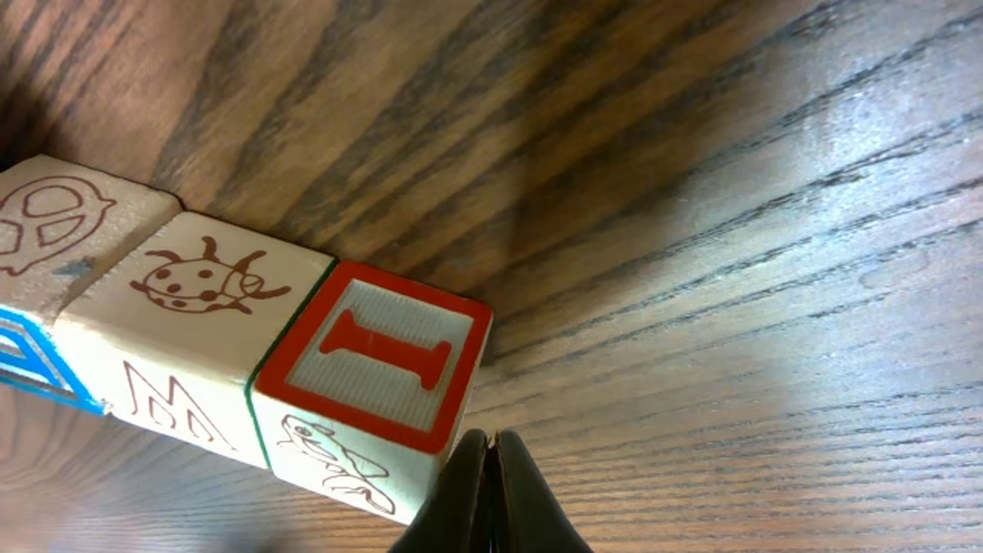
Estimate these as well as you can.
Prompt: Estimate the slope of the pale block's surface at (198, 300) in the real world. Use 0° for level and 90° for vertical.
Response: 87 deg

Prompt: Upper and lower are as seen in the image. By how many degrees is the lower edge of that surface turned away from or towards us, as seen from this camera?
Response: towards us by 39 deg

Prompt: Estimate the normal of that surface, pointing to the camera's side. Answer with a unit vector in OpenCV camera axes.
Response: [0.20, -0.65, -0.74]

